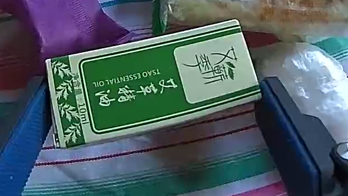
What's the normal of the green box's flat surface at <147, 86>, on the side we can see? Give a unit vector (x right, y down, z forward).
(0.05, -0.21, -0.98)
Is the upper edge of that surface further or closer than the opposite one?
Further.
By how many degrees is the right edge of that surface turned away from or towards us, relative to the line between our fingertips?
1° towards.
